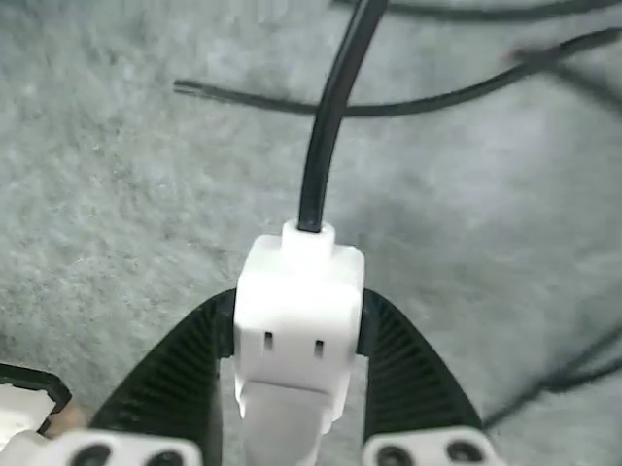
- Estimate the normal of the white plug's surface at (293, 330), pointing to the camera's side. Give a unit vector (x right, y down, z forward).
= [-0.13, 0.20, -0.97]
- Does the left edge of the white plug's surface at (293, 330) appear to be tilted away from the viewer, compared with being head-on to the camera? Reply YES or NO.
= YES
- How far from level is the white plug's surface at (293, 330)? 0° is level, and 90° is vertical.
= 18 deg.
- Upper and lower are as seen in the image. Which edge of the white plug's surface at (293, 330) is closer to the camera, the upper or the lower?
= The upper edge.
